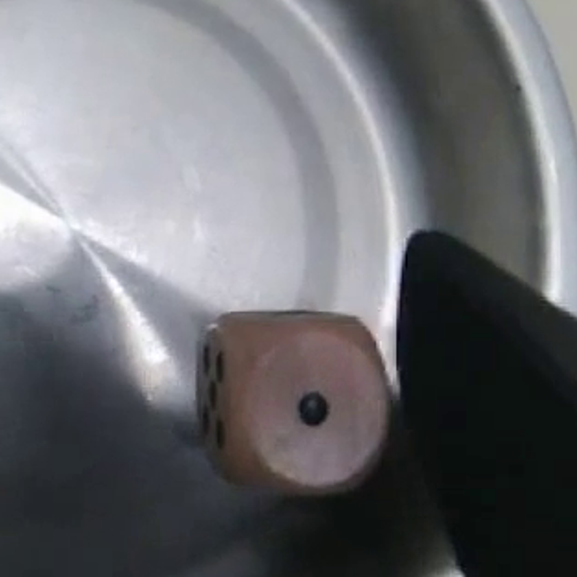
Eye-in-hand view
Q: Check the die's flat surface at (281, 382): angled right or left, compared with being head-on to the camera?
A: Right
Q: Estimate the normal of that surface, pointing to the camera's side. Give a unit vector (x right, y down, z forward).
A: x=0.30, y=-0.01, z=-0.95
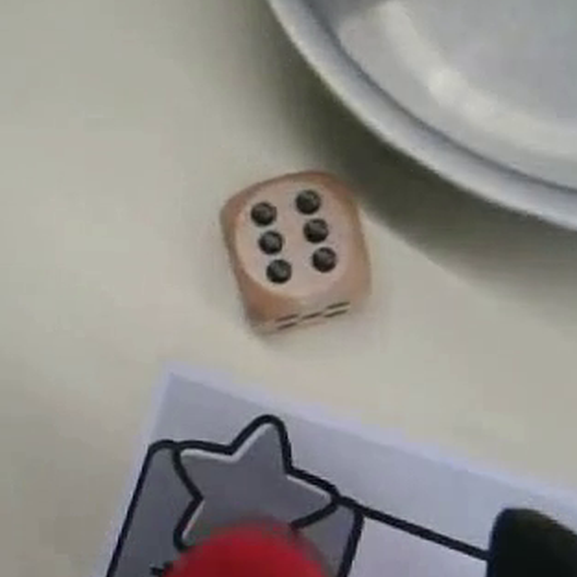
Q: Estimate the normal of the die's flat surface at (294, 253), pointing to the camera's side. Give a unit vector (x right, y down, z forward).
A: x=0.05, y=-0.19, z=-0.98
